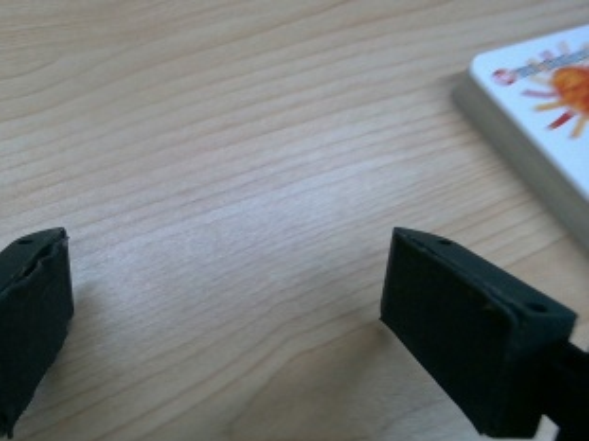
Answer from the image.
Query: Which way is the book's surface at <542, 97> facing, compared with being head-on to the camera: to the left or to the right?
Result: to the right
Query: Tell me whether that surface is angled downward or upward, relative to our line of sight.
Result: upward
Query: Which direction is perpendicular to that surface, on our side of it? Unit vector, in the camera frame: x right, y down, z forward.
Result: (0.22, -0.47, -0.86)
